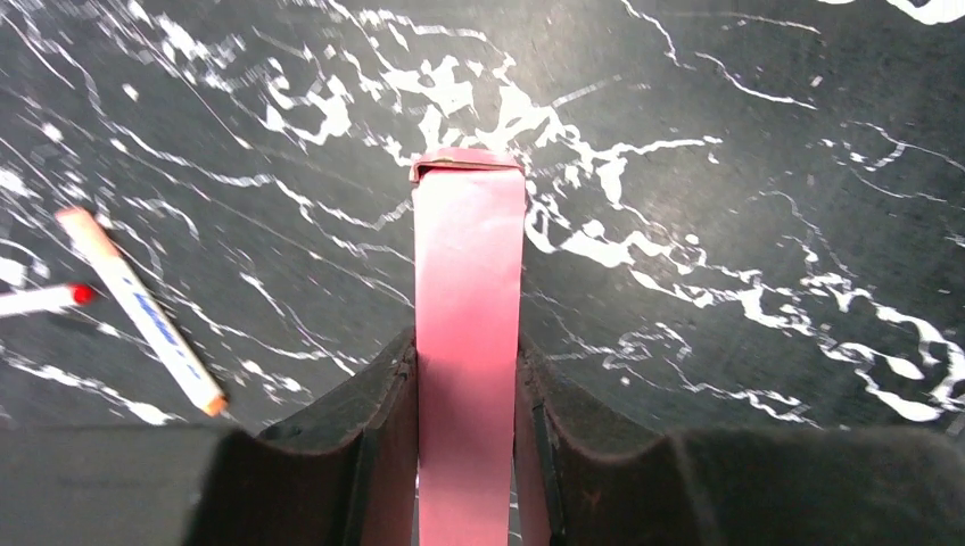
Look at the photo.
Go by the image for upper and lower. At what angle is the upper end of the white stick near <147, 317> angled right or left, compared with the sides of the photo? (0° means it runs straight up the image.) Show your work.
Ends: upper <68, 208>; lower <217, 414>
Result: Left by 36°
